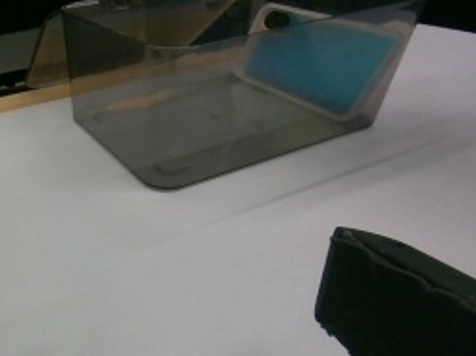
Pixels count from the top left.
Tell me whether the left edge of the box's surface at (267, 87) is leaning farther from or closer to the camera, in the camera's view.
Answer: Closer
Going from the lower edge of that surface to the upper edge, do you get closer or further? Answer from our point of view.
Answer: Closer
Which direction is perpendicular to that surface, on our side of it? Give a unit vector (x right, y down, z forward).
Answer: (0.63, 0.49, -0.60)
